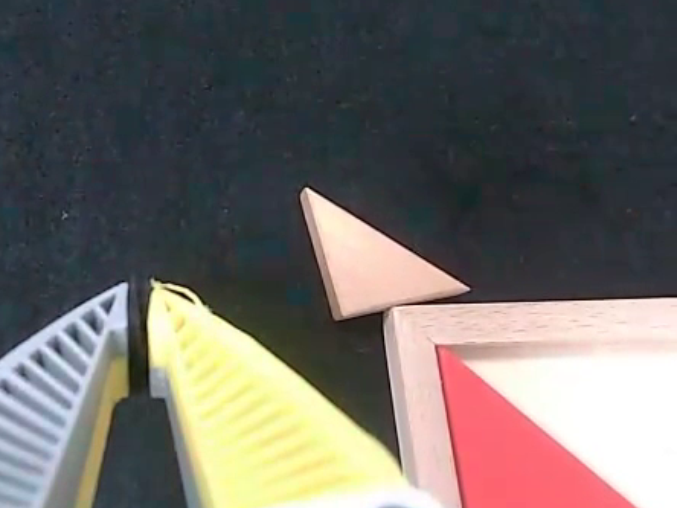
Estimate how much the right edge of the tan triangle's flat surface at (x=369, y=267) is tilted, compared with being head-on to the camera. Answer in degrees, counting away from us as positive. 17
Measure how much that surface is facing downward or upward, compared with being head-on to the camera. 13° upward
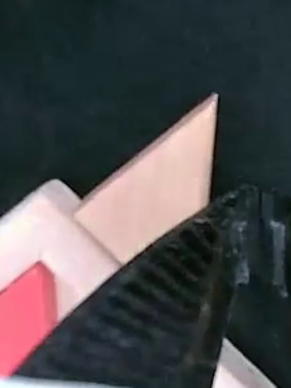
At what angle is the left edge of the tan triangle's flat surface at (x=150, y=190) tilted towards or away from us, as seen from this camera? 5° away from us
